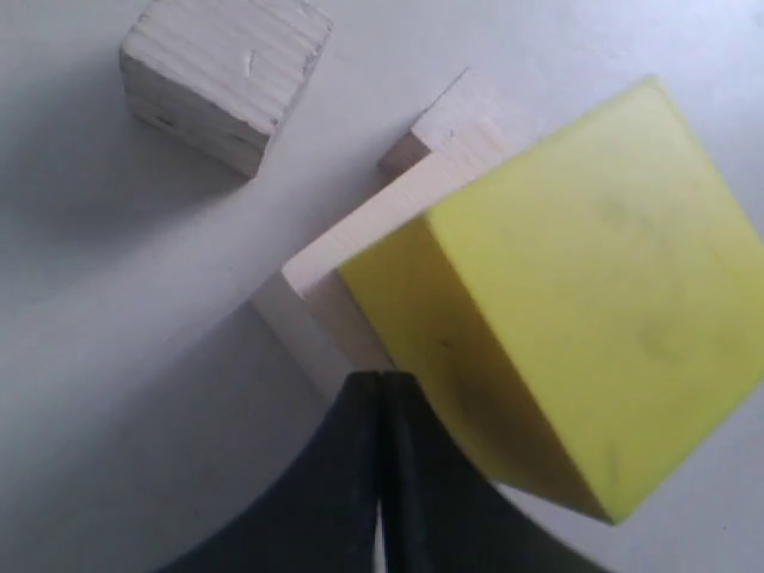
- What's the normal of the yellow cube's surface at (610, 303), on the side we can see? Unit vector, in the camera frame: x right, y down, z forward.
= (0.29, -0.11, -0.95)
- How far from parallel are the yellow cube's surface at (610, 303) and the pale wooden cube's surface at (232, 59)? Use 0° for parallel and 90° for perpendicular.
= 1 degree
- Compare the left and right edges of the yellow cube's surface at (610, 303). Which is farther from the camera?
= right
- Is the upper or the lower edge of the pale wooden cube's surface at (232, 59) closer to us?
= lower
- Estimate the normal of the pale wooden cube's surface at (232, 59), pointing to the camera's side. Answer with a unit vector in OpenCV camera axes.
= (0.31, -0.12, -0.95)
